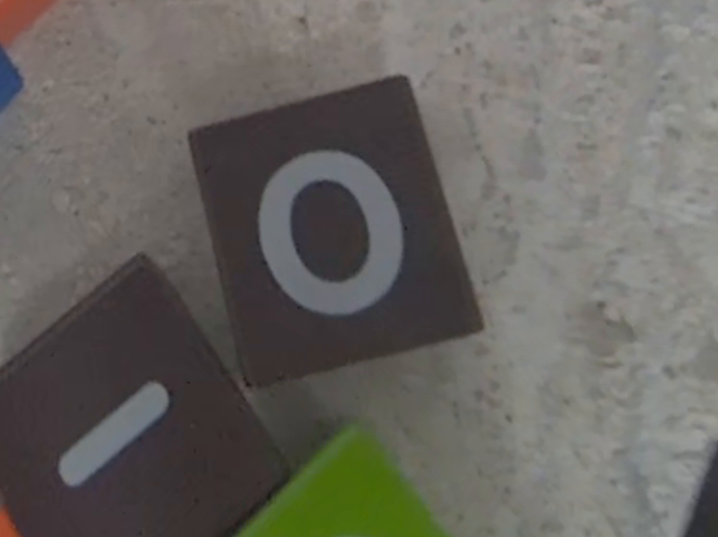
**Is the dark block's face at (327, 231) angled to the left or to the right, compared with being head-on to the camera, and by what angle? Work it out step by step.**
Normal (right, down, forward): (0.02, -0.06, -1.00)
Result: 0°

